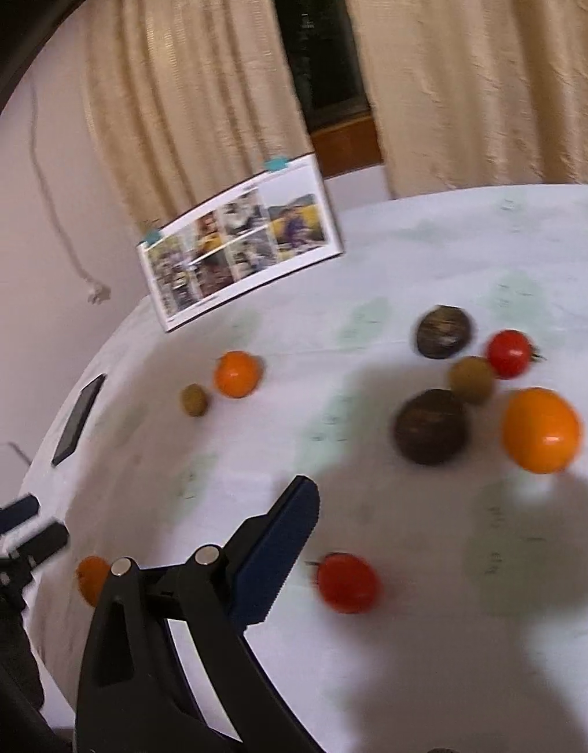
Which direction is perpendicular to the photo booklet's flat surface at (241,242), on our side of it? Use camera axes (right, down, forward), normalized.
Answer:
x=-0.21, y=0.39, z=-0.90
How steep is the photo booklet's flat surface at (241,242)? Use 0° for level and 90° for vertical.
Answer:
72°
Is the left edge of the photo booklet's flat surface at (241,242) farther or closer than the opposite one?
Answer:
Farther
